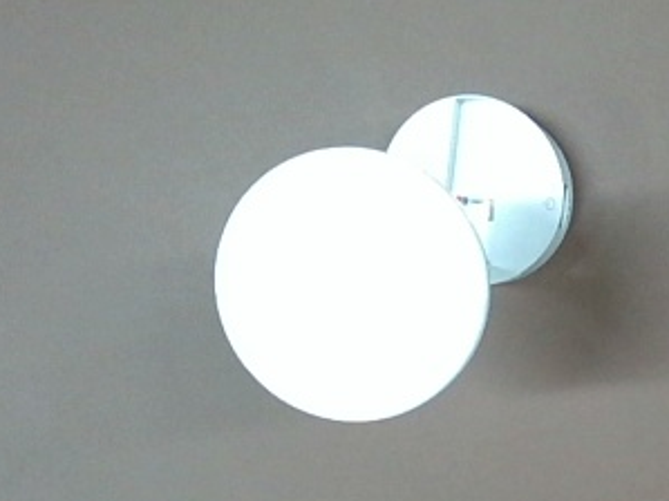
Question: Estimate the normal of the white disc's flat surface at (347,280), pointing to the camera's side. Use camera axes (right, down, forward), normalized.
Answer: x=-0.30, y=-0.06, z=-0.95

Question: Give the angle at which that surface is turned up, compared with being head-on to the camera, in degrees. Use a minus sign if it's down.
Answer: 2

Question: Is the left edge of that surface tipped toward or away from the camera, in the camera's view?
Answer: Away.

